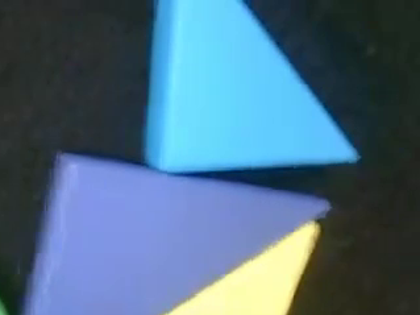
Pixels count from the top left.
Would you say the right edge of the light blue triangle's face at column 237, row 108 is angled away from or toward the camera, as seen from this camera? away
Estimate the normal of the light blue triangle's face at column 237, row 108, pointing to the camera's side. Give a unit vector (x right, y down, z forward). x=0.40, y=0.04, z=-0.91
